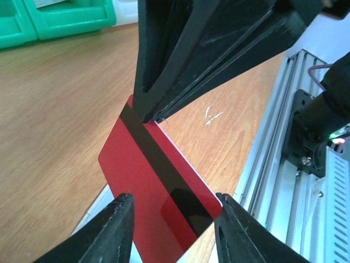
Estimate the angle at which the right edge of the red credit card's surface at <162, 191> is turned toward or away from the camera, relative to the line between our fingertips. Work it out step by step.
Normal (right, down, forward): x=-0.69, y=-0.11, z=-0.72
Line between the fingertips: x=1.00, y=0.01, z=-0.01
Result: Toward the camera by 43 degrees.
